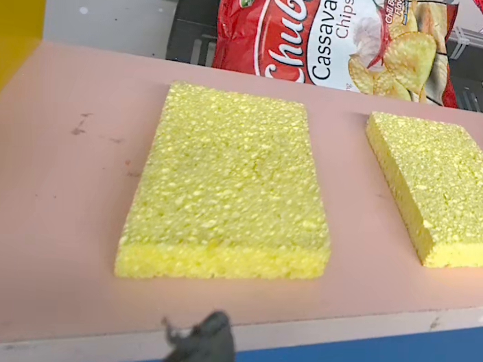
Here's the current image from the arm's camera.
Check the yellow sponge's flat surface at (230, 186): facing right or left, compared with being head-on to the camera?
right

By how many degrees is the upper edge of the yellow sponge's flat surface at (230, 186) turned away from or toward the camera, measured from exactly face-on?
away by 53°

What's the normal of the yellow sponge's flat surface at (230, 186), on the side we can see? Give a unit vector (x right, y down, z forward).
(0.18, -0.79, -0.58)

